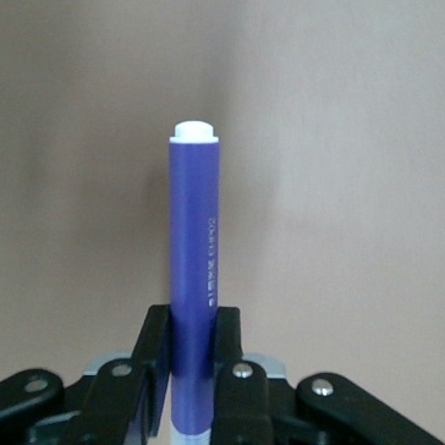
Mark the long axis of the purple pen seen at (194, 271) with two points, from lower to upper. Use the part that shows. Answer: (193, 444) and (194, 121)
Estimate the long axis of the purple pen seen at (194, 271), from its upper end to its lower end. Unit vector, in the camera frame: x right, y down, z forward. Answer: [-0.01, 0.98, 0.21]
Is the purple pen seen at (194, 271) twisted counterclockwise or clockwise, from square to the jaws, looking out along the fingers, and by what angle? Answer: 2° clockwise.
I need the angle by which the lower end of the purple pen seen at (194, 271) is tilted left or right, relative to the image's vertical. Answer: 0°.
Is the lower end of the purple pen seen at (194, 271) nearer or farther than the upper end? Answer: Farther.
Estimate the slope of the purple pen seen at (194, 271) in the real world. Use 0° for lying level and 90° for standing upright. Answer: 0°.
